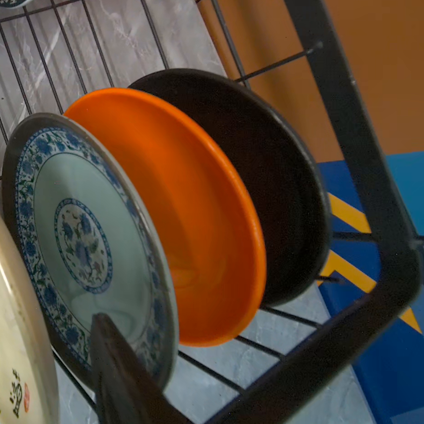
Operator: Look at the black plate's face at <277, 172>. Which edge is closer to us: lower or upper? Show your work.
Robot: Normal (right, down, forward): x=-0.33, y=0.31, z=-0.89
Result: upper
